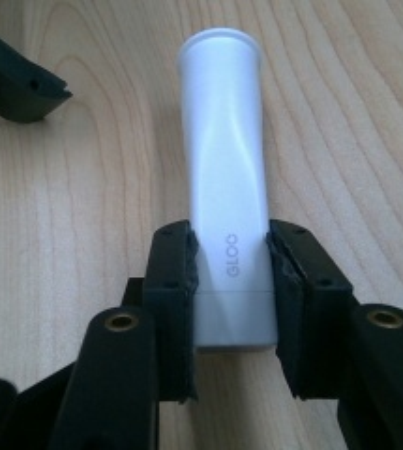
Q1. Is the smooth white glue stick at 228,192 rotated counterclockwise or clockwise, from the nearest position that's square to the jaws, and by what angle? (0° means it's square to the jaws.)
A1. 4 deg counterclockwise

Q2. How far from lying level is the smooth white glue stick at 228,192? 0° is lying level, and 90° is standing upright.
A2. 3 deg

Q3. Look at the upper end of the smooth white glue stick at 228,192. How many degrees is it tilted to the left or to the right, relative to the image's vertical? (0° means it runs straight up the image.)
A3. 5 deg to the left

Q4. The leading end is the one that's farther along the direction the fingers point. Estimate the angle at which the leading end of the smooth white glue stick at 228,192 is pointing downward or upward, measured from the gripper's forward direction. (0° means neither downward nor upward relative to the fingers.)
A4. 52 deg upward

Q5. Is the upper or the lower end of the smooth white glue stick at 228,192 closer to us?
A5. the lower end

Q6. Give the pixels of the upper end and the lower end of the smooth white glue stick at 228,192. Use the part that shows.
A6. 212,29 and 242,347

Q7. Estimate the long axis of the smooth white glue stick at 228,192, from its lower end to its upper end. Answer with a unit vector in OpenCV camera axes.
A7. x=-0.06, y=-0.94, z=0.35

